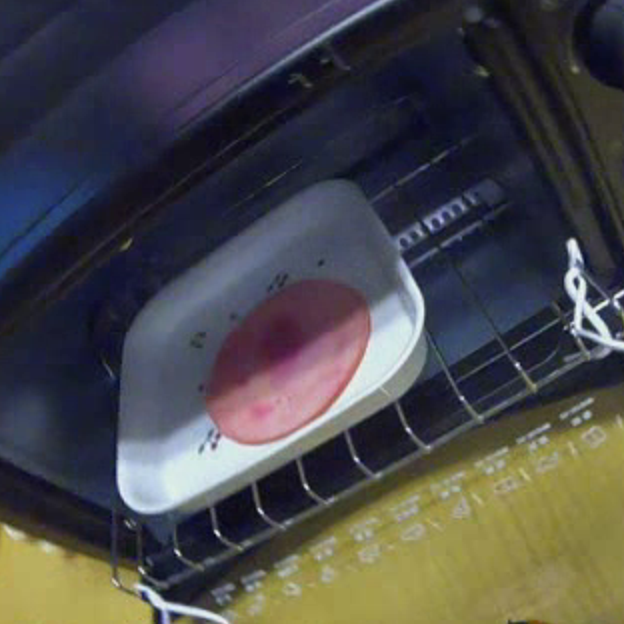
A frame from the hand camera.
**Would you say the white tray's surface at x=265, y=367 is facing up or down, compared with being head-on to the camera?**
Up

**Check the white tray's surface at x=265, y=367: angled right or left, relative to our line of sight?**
Left

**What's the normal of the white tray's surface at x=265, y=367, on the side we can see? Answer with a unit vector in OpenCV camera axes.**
x=-0.59, y=-0.54, z=-0.60

